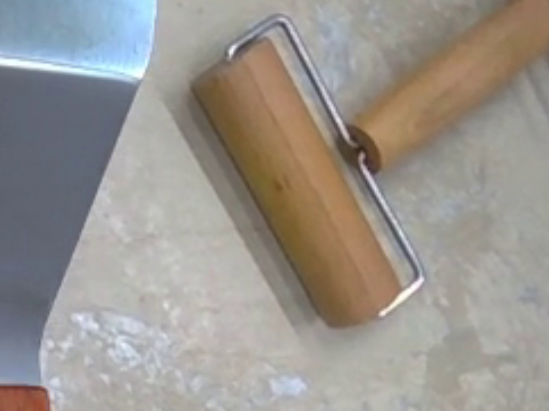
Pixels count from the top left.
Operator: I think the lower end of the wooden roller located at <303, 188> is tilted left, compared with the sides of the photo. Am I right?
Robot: no
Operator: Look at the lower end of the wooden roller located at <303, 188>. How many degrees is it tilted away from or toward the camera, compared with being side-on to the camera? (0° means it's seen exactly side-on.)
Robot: 13 deg away from the camera
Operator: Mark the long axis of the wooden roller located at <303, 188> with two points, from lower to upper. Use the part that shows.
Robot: <374, 319> and <231, 56>
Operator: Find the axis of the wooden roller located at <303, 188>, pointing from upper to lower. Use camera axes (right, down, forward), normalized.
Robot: x=0.48, y=0.85, z=0.23
